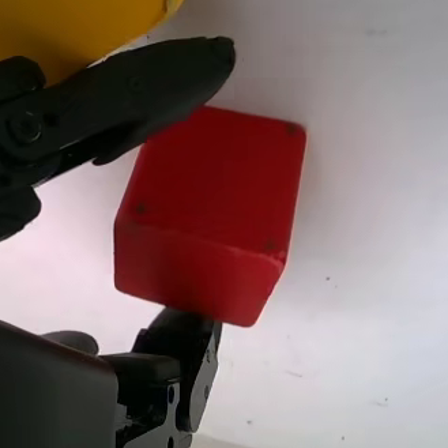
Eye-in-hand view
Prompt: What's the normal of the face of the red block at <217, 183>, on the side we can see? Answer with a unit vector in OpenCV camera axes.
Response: [0.16, -0.48, -0.86]

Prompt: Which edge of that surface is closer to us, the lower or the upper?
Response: Lower

